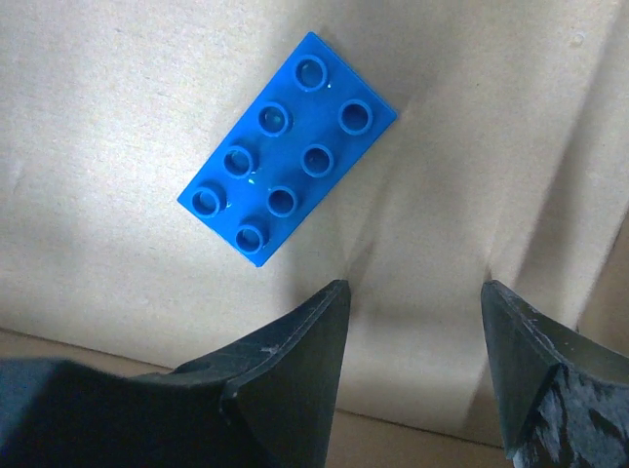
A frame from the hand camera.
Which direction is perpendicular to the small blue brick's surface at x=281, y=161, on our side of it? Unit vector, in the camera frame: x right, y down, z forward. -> [-0.24, 0.25, -0.94]
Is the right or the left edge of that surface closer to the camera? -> right
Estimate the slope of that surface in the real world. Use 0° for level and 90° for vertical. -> 3 degrees
